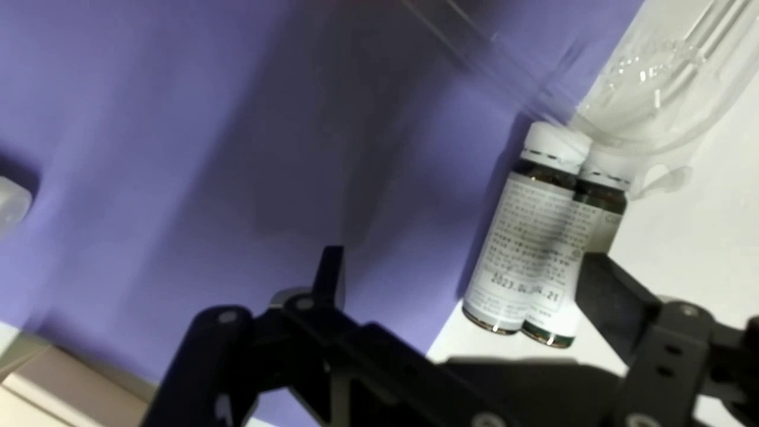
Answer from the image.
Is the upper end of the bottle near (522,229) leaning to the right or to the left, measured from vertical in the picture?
Right.
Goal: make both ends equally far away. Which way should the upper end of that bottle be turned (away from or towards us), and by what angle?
Turn it away from us by 3°.
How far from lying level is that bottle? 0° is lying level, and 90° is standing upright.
2°.
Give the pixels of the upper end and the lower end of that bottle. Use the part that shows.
(561,126) and (485,328)
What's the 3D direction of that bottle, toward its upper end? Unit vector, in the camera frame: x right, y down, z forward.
x=0.32, y=-0.94, z=-0.11
